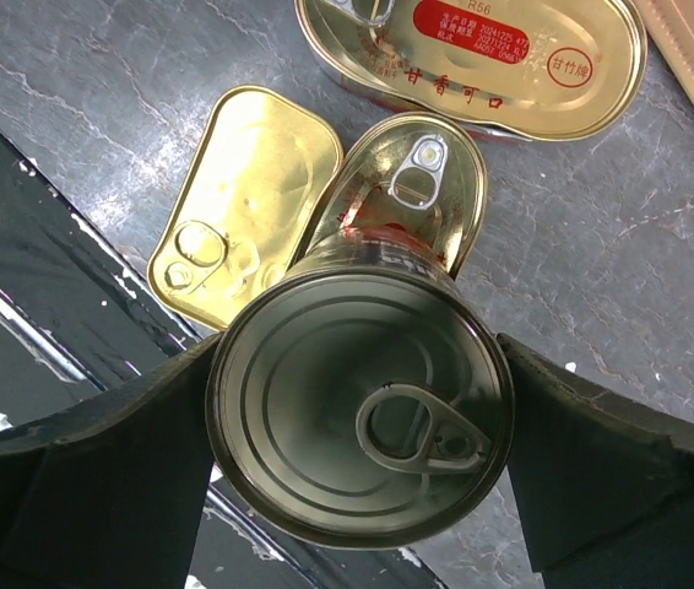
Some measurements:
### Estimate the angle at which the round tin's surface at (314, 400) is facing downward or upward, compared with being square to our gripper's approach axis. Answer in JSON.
{"direction": "up", "degrees": 44}

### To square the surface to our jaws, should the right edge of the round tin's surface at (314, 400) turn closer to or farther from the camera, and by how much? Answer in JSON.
{"turn": "farther", "degrees": 1}

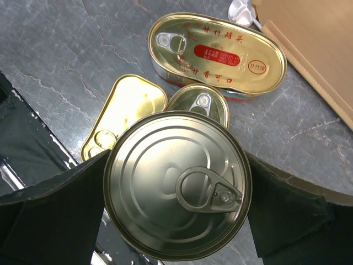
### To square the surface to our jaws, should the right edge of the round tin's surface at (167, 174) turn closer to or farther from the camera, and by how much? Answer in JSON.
{"turn": "farther", "degrees": 1}

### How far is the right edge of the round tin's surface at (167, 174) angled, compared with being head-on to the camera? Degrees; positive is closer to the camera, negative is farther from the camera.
3

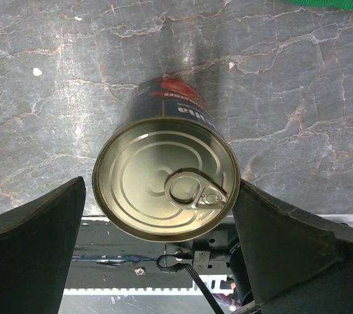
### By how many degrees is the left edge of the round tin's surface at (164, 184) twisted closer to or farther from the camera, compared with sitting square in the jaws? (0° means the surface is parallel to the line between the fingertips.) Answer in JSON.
{"direction": "none", "degrees": 0}

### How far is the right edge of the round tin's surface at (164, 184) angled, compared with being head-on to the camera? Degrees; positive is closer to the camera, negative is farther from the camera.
-1

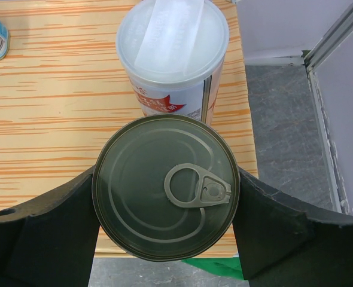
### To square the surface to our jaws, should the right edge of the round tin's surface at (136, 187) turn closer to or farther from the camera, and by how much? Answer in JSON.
{"turn": "farther", "degrees": 3}

